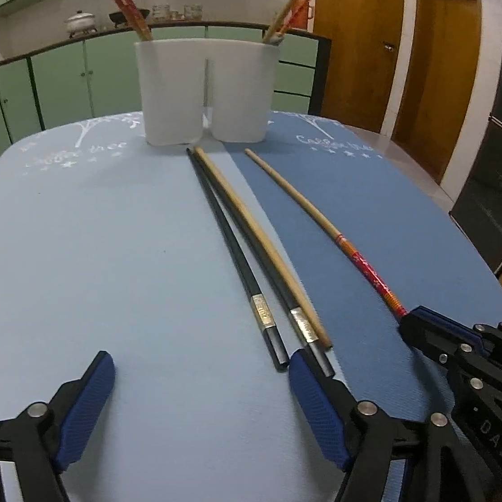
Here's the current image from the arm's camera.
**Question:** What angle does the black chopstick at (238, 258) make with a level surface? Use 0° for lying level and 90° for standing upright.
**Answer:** 1 deg

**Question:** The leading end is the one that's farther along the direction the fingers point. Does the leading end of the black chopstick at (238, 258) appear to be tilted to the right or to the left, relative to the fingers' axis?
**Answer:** to the left

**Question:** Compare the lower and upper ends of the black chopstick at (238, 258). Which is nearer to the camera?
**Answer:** the lower end

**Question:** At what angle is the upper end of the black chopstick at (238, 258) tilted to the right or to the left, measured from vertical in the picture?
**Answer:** 24 deg to the left

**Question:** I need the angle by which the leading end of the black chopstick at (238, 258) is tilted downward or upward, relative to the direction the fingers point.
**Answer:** 34 deg upward

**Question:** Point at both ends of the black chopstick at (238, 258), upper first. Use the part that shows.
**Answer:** (187, 148) and (284, 369)

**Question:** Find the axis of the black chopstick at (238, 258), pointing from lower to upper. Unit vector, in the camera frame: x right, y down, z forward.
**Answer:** (-0.33, -0.68, 0.66)

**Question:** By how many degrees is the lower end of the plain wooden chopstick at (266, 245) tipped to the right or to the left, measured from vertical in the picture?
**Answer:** 34 deg to the right

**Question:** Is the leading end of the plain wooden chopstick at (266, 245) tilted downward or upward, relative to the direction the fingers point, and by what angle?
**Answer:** 35 deg upward

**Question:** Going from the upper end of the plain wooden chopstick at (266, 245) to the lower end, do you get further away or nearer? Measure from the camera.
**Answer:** nearer

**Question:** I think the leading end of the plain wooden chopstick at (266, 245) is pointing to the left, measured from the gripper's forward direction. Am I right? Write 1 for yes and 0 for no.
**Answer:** 1

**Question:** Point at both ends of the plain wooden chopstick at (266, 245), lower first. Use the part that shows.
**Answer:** (330, 348) and (195, 147)

